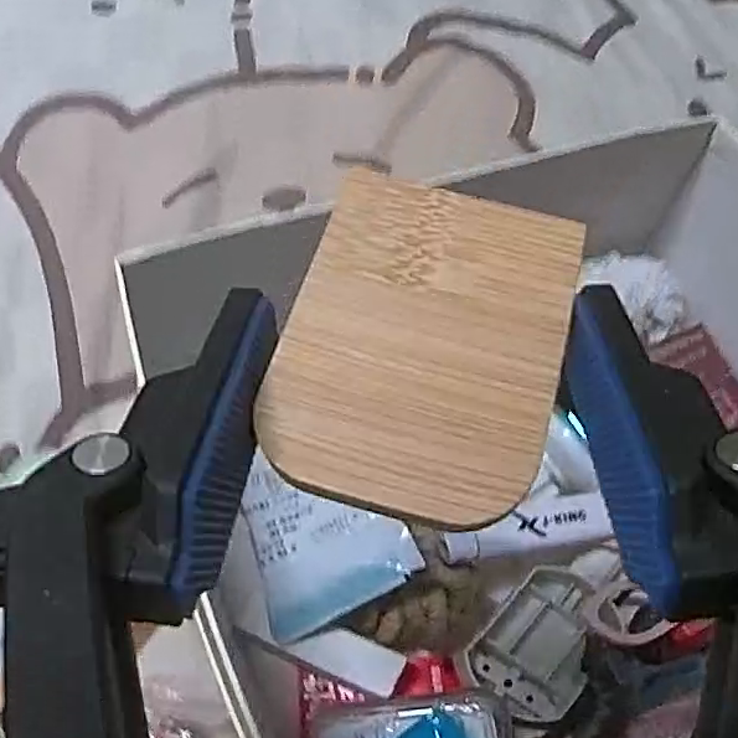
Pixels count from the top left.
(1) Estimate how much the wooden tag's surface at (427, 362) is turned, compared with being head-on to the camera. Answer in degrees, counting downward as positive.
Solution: -20
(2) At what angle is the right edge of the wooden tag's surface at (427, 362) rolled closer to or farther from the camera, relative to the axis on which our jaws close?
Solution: 1 degree farther from the camera
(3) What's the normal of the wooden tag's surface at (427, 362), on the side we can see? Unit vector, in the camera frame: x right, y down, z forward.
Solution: (-0.03, -0.34, -0.94)
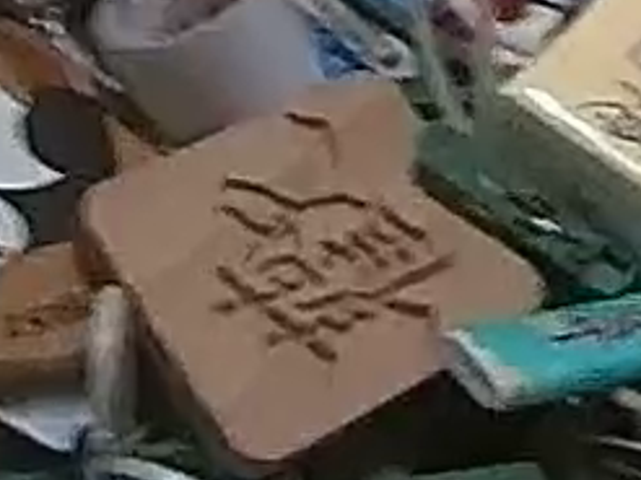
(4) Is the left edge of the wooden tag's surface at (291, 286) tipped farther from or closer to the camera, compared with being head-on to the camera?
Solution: closer to the camera
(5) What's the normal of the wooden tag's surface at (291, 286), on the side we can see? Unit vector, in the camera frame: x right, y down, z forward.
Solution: (0.26, -0.40, -0.88)
